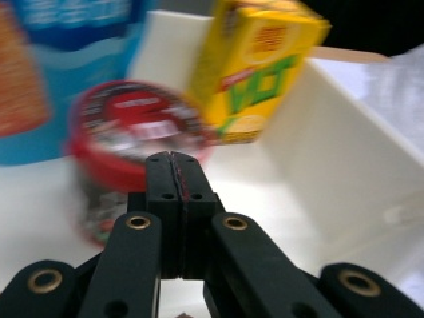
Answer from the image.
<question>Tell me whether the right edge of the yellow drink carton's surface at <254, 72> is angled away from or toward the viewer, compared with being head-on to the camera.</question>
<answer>away from the viewer</answer>
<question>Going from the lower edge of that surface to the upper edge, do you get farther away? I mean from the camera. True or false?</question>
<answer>false</answer>
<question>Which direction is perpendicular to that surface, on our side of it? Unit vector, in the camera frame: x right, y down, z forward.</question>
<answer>(0.42, 0.70, -0.57)</answer>
